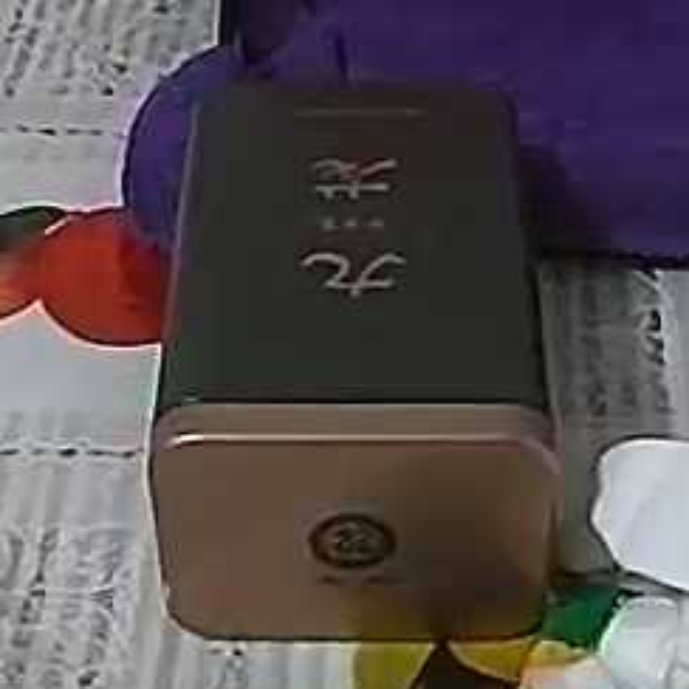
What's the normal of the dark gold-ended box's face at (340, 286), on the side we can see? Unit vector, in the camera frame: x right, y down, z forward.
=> (-0.01, -0.72, -0.69)
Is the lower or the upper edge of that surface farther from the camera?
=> Upper.
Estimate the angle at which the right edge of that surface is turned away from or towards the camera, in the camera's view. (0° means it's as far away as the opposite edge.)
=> Towards by 1 degree.
